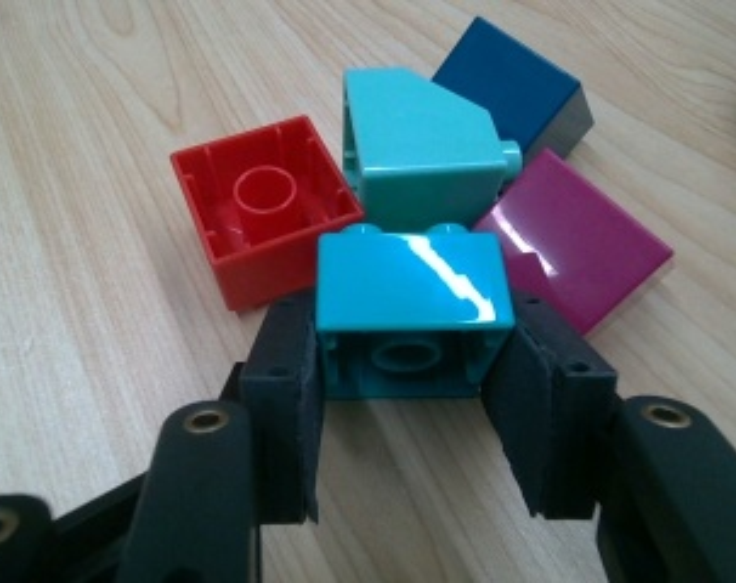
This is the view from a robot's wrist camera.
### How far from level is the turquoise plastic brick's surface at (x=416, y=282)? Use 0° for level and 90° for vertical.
6 deg.

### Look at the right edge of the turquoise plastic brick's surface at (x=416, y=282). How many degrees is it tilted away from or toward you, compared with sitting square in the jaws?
Toward me by 1 deg.

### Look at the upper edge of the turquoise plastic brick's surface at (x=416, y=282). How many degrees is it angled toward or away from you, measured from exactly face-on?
Away from me by 26 deg.

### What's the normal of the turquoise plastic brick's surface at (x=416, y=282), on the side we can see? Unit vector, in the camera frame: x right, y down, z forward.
[0.00, -0.42, -0.91]

